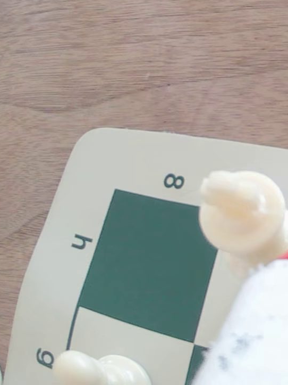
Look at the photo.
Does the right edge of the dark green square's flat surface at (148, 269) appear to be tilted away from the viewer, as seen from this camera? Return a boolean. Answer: False
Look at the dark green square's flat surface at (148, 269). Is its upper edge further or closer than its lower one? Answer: Further.
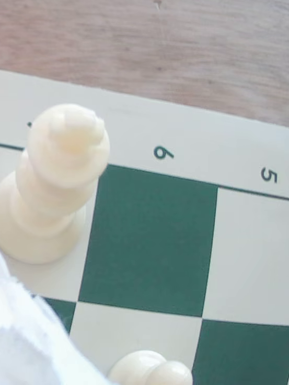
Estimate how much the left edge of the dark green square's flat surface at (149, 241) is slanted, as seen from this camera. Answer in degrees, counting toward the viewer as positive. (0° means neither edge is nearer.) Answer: 17
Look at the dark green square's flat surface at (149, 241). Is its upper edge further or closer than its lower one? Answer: Further.
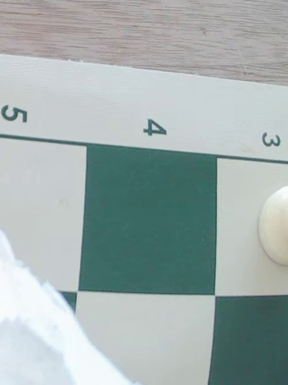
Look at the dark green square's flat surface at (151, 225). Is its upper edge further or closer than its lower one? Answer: Further.
